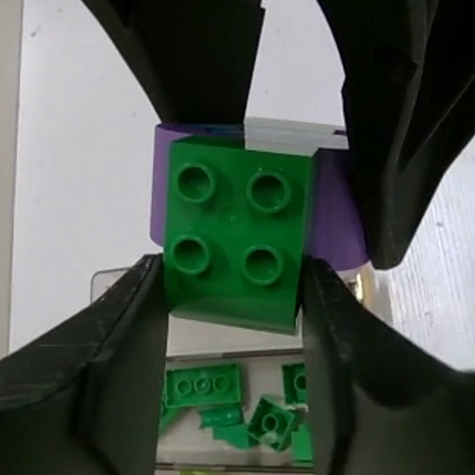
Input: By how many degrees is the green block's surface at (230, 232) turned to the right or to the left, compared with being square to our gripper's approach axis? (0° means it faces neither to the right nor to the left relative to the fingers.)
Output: left by 12°
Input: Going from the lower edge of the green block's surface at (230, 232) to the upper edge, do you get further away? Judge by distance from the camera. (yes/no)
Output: no
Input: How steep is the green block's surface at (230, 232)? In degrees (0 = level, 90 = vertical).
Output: 29°
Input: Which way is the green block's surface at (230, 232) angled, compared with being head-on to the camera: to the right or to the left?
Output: left
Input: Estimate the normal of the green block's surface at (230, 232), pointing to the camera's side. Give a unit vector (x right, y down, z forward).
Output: (-0.19, 0.21, -0.96)
